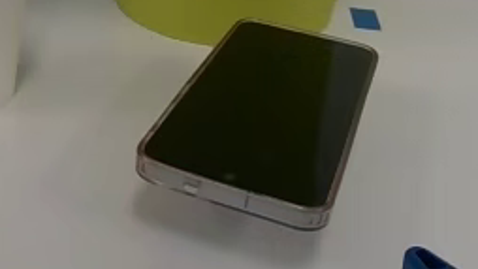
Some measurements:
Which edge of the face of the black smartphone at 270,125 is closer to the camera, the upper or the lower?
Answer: Lower
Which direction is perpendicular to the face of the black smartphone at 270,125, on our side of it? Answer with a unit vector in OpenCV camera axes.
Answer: [0.15, -0.83, -0.53]
